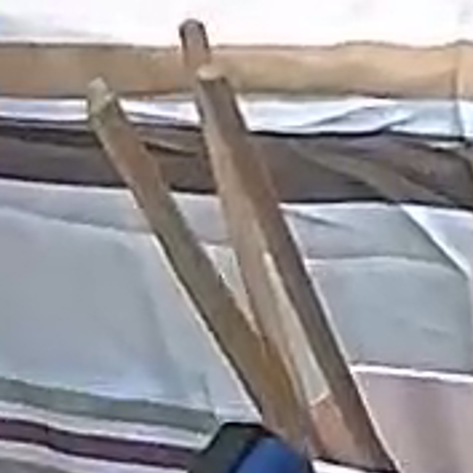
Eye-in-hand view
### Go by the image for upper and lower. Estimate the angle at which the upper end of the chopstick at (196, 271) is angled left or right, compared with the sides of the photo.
31° left.

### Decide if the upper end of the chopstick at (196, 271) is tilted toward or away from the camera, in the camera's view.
Toward the camera.

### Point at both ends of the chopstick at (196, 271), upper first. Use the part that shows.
(88, 85) and (312, 453)

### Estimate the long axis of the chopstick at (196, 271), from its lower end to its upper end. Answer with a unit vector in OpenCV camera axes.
[-0.47, -0.78, -0.41]

